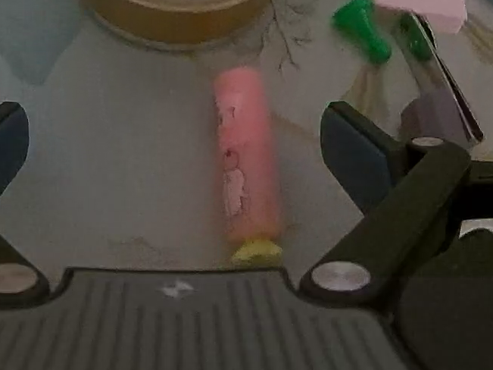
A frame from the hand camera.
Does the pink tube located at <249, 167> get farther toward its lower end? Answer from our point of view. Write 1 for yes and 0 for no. 0
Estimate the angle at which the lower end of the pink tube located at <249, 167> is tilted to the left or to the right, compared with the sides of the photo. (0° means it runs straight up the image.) to the right by 6 degrees
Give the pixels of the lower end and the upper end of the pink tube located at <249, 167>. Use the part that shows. <259, 267> and <237, 68>
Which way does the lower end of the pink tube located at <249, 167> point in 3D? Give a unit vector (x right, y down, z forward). [0.11, 0.97, -0.22]
